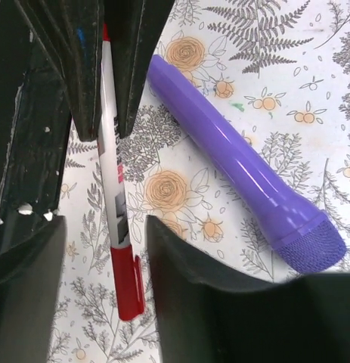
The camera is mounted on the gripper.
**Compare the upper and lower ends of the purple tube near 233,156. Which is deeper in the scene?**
The upper end.

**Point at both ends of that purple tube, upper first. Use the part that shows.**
148,61 and 330,266

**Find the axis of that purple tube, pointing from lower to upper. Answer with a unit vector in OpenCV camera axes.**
(-0.58, -0.77, 0.26)

